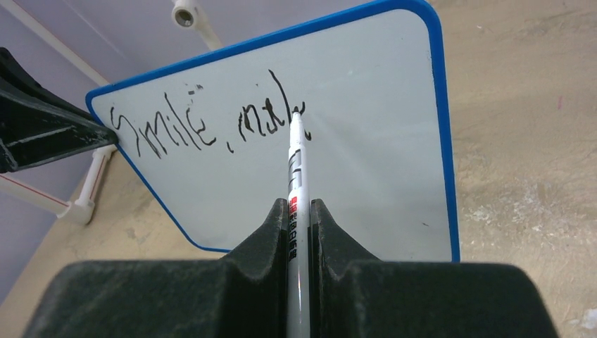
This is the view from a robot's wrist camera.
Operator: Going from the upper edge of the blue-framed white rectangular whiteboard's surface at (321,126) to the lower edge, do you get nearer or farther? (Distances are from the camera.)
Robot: Farther
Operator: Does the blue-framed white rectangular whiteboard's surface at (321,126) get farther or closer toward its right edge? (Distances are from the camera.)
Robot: Closer
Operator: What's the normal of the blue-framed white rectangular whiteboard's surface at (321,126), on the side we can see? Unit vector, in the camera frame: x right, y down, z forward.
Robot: (-0.34, 0.60, -0.73)
